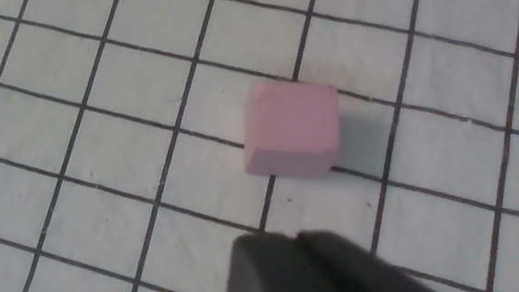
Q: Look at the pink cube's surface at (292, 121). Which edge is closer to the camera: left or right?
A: The left edge.
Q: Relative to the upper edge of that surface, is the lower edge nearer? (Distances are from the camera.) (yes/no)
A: Yes.
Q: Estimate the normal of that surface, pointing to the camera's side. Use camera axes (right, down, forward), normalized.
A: (0.13, -0.33, -0.94)
